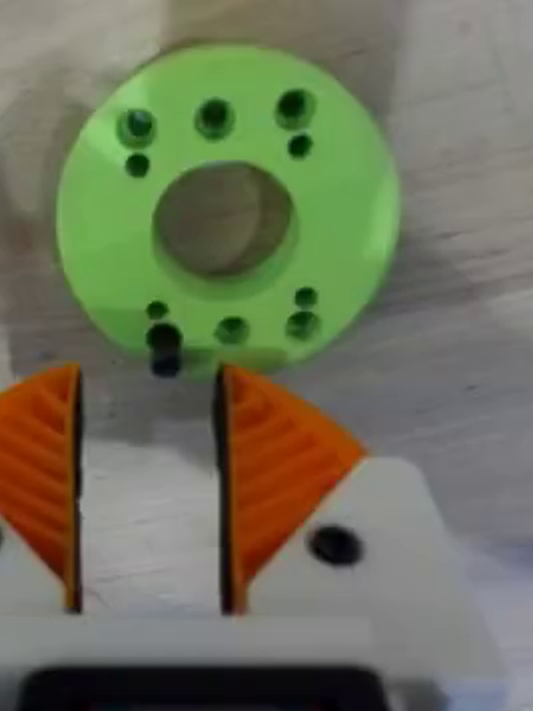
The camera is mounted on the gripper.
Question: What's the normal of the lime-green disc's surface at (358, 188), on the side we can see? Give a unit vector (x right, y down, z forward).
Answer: (0.08, 0.46, -0.88)

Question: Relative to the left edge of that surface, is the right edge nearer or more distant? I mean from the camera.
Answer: More distant

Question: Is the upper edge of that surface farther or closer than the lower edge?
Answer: Closer

